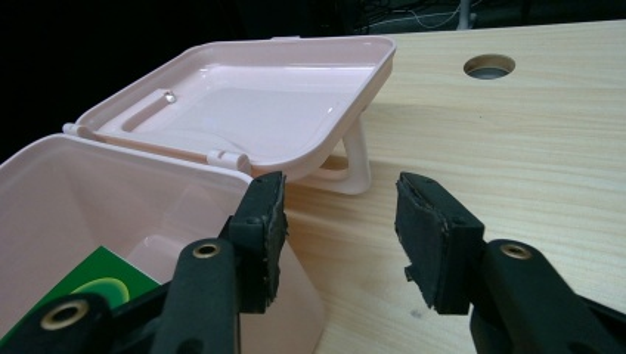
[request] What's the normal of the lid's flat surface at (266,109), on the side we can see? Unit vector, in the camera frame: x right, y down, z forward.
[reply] [-0.20, -0.70, -0.68]
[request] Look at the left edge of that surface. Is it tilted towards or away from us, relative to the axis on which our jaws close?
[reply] away from us
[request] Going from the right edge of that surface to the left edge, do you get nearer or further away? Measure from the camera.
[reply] further away
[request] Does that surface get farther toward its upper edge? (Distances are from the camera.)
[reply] yes
